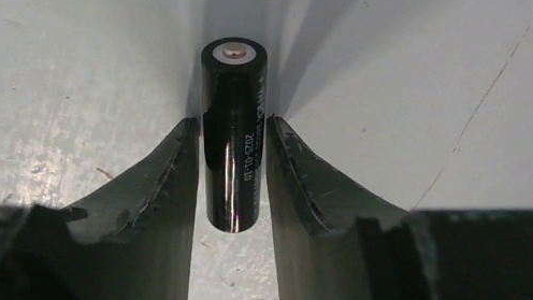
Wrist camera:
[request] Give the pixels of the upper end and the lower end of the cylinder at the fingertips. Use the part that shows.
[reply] column 232, row 38 and column 233, row 232
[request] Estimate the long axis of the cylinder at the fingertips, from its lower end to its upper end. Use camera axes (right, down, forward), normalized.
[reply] [0.04, -0.78, -0.63]
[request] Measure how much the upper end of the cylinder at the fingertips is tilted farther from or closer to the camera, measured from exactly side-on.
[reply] closer by 39 degrees
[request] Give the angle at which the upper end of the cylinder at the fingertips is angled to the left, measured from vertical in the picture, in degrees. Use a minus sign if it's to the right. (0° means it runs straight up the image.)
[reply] 0
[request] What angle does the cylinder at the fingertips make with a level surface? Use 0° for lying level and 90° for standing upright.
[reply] 4 degrees
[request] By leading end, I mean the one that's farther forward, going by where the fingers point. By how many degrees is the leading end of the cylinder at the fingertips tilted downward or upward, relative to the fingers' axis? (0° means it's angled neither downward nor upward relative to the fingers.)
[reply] up by 69 degrees
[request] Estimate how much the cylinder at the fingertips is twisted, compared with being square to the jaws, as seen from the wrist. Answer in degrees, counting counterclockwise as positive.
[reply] 0
